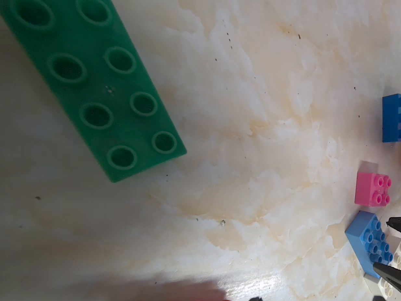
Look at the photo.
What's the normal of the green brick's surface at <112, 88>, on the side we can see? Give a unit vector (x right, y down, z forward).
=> x=0.24, y=-0.03, z=-0.97
